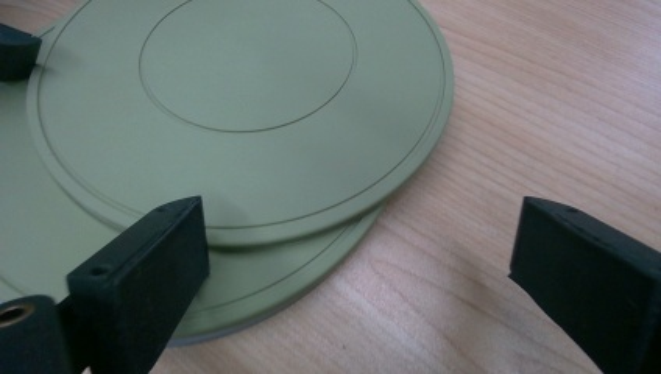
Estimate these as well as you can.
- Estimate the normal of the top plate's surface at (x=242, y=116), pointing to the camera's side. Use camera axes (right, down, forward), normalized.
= (0.04, -0.44, -0.90)
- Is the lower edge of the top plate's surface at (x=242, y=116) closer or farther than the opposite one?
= Closer.
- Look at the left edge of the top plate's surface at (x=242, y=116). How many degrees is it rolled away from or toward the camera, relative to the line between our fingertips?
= Toward the camera by 2 deg.
